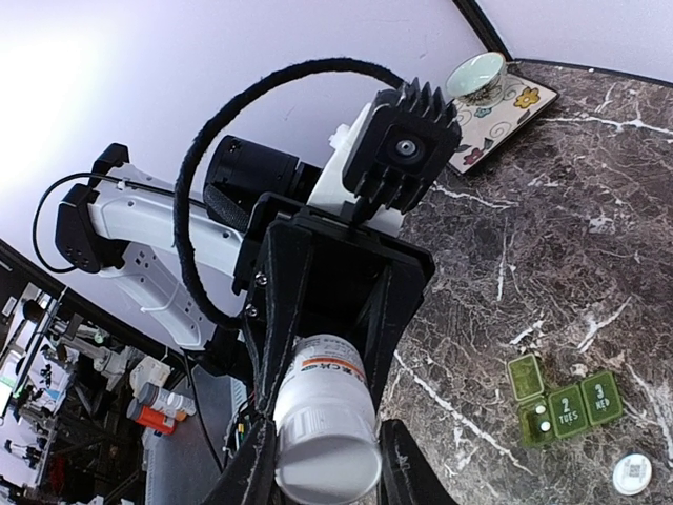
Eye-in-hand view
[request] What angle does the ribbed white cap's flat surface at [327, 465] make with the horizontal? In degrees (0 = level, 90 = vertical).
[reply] 64 degrees.
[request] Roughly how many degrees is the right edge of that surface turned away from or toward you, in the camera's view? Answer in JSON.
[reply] {"direction": "away", "degrees": 4}
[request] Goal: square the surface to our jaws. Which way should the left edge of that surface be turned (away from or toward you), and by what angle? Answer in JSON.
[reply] {"turn": "away", "degrees": 4}
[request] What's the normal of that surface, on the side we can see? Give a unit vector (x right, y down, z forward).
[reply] [0.09, 0.02, -1.00]
